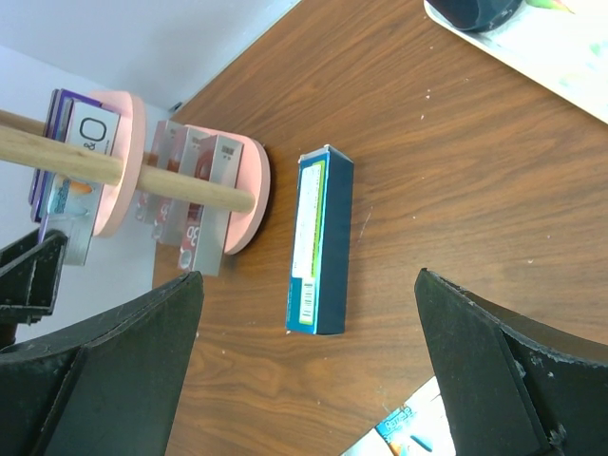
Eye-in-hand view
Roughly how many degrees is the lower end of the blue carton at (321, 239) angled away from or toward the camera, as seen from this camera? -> Toward by 8°.
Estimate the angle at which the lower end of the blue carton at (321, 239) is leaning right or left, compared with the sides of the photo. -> Left by 5°.
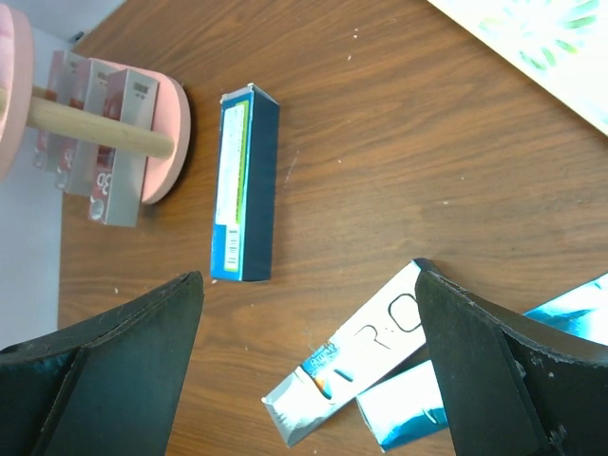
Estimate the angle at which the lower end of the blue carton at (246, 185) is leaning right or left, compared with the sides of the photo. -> Left by 4°.
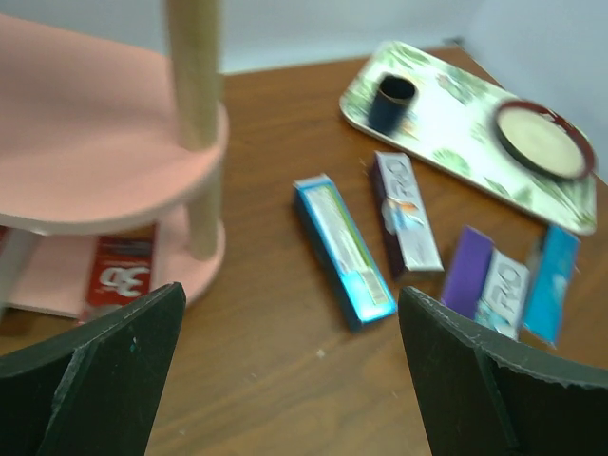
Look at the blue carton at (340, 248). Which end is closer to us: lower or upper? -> Lower.
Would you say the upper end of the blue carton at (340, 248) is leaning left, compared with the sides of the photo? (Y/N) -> Y
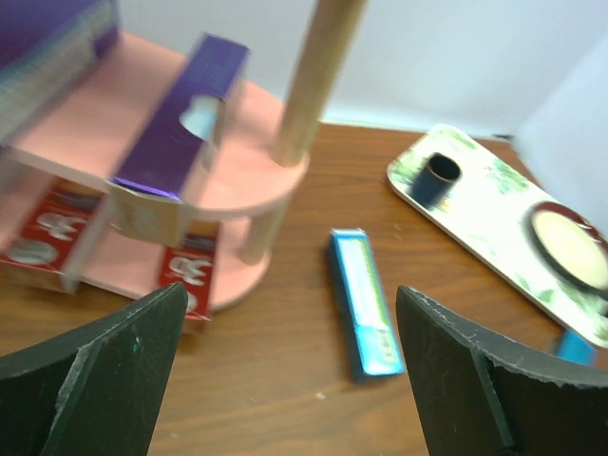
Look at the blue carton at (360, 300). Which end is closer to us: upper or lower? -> Lower.
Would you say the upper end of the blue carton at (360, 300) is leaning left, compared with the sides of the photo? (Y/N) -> Y
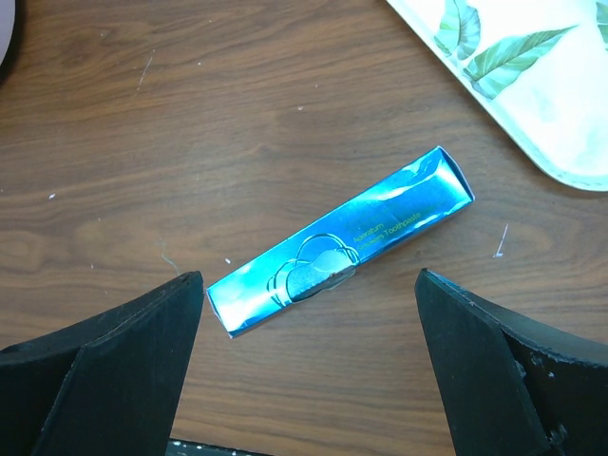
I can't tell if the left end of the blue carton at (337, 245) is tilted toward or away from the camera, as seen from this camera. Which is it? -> Away.
